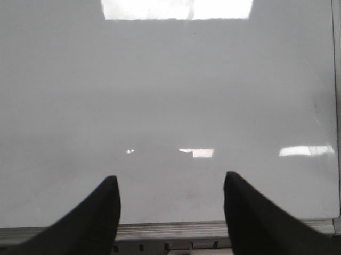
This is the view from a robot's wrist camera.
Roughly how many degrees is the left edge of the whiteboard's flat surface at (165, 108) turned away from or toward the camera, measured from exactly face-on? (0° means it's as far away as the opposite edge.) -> Toward by 2 degrees
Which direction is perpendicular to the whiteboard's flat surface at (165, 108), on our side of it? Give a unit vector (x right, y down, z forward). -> (0.05, -0.01, -1.00)
